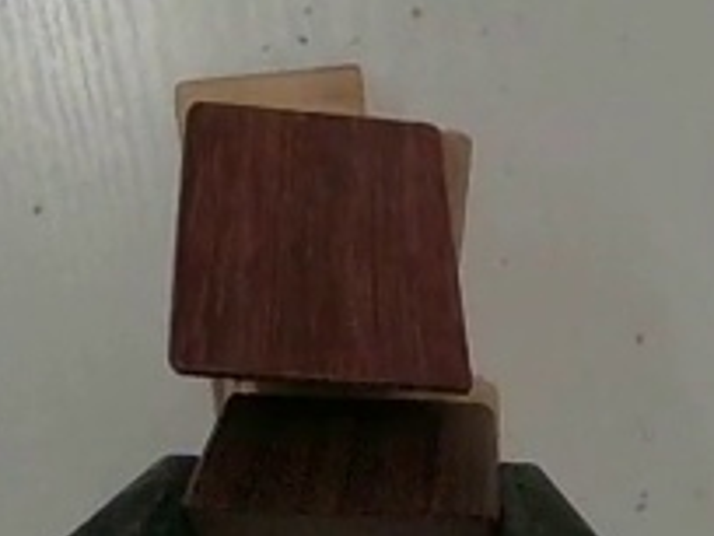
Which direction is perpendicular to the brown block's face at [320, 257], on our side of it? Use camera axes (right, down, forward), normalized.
x=0.14, y=-0.52, z=-0.84
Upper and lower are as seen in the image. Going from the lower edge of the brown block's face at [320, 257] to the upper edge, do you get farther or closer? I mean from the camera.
farther
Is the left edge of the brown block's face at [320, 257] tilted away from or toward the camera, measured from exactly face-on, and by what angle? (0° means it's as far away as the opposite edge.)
8 degrees toward
